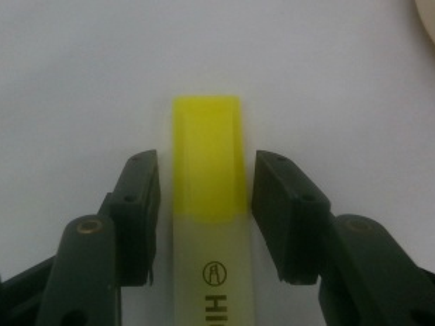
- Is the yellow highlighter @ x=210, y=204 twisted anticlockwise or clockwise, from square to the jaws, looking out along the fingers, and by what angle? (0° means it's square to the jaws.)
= 2 degrees anticlockwise
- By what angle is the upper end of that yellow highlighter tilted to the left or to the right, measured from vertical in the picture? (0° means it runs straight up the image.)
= 2 degrees left
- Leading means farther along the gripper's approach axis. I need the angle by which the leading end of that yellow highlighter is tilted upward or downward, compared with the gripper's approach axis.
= 63 degrees up
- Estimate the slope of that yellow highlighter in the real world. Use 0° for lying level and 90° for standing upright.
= 1 degree
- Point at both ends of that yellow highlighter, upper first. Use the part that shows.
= x=206, y=94 and x=215, y=325
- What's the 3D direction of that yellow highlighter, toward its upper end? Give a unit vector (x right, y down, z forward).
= [-0.05, -0.99, 0.14]
